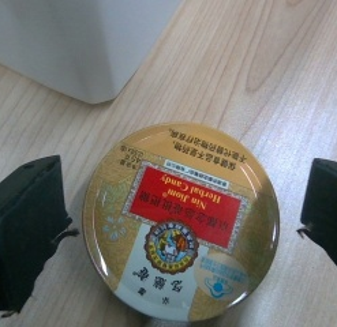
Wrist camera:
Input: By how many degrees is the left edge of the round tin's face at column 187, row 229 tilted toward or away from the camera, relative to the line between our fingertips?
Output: 1 degree toward the camera
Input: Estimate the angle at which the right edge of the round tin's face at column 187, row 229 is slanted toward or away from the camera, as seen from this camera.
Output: 7 degrees away from the camera
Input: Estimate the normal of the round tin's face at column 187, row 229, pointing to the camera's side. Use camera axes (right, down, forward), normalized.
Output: (0.06, -0.25, -0.97)
